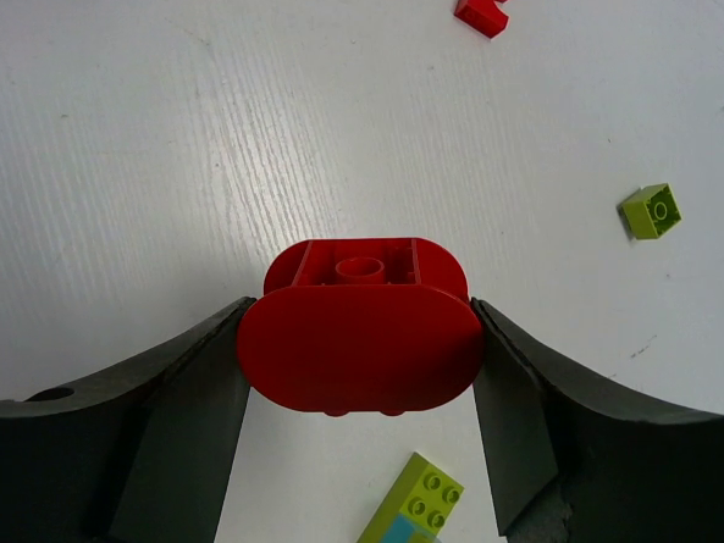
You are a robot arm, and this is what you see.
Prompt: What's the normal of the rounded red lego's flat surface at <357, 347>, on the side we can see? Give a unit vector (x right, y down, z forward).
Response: [-0.03, 0.45, -0.89]

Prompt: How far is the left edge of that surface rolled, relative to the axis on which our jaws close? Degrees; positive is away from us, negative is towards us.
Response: -1

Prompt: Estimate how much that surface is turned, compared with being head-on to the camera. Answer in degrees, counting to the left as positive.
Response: 3

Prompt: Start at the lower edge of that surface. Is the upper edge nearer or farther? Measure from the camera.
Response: nearer

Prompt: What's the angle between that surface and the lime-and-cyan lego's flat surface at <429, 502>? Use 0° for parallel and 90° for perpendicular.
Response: 40°

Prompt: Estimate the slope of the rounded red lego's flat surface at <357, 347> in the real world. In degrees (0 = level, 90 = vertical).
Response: 34°

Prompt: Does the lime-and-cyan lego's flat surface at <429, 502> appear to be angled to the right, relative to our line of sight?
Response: yes

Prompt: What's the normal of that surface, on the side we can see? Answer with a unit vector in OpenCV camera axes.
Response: [0.29, -0.15, -0.95]

